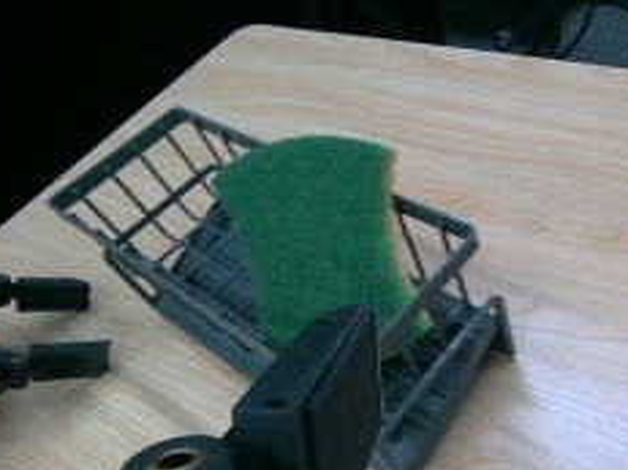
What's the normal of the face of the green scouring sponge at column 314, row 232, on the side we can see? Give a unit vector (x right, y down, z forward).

[-0.40, 0.06, -0.91]

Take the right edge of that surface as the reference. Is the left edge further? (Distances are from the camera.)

yep

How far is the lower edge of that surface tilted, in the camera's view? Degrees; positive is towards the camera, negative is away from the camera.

-3

